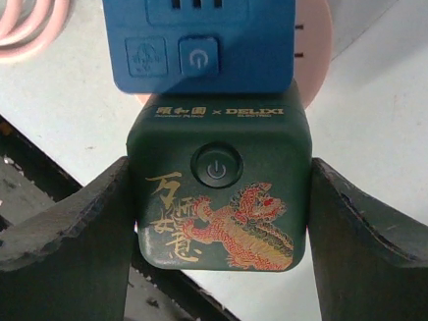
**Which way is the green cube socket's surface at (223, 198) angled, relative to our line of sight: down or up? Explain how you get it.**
Normal (right, down, forward): [-0.08, 0.43, -0.90]
Result: Down

